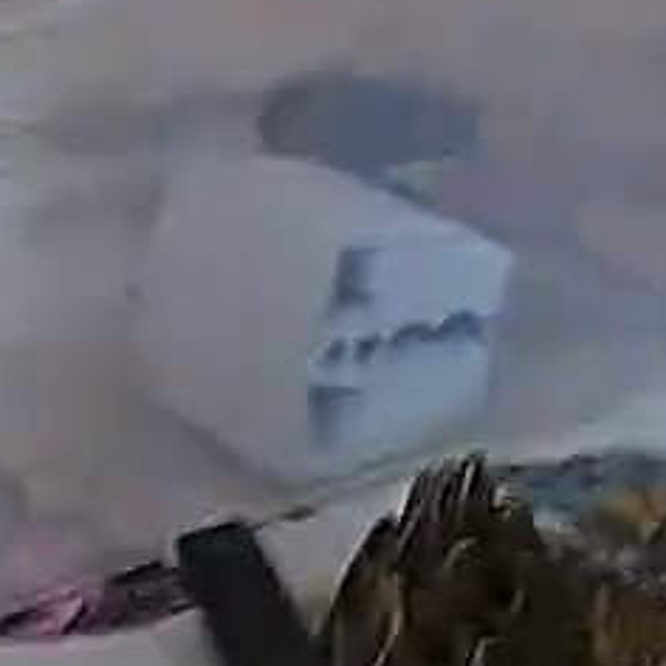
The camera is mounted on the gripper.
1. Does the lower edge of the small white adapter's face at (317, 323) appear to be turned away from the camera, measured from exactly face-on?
Yes.
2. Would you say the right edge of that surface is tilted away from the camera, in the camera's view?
Yes.
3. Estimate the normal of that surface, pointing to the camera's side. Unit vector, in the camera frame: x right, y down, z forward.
x=0.55, y=0.41, z=-0.73
